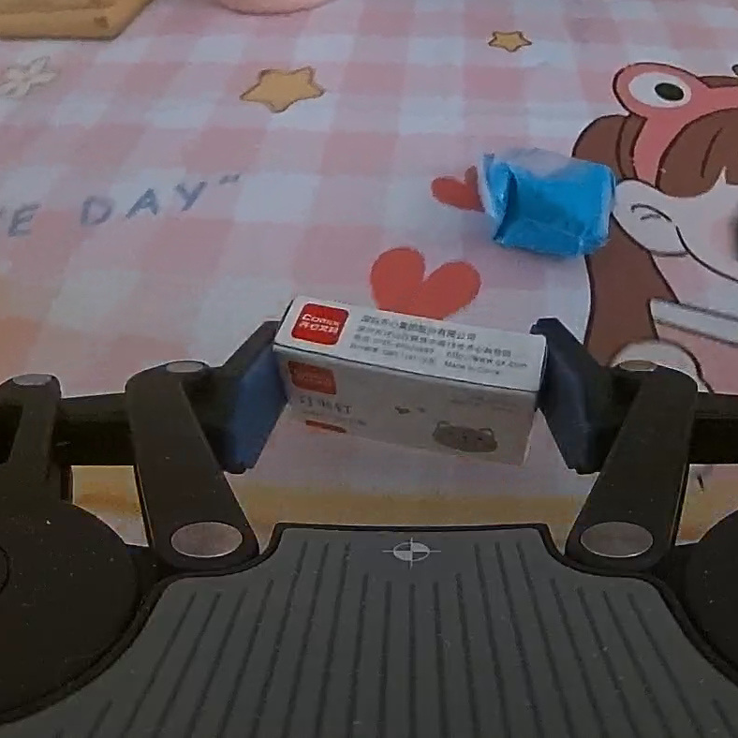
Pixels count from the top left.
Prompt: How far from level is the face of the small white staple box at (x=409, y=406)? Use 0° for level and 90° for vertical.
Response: 87 degrees

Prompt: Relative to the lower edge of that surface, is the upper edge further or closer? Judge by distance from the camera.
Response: Closer

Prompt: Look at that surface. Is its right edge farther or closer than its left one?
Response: Closer

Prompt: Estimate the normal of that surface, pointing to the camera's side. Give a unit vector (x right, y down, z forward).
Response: (-0.28, 0.78, -0.57)

